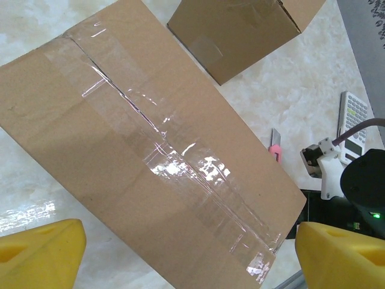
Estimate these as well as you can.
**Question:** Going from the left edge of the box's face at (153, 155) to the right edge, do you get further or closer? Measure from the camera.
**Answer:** Further

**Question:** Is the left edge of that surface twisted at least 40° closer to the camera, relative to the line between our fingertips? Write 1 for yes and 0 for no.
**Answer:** 0

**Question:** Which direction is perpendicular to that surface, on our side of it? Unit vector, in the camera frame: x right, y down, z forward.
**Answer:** [0.42, -0.17, -0.89]

